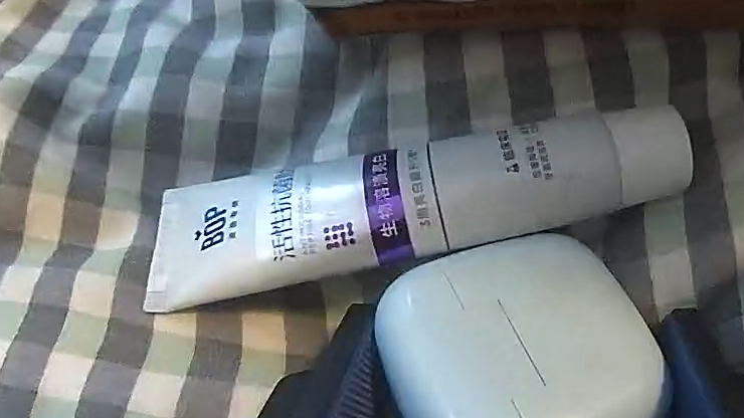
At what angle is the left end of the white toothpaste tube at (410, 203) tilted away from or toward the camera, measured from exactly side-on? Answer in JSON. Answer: {"direction": "away", "degrees": 6}
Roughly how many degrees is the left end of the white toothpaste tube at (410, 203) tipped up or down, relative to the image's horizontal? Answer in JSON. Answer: {"direction": "down", "degrees": 12}
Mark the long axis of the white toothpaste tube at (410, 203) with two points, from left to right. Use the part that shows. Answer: (133, 263) and (690, 142)
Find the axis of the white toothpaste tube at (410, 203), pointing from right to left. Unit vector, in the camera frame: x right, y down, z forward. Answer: x=-0.97, y=0.21, z=0.15
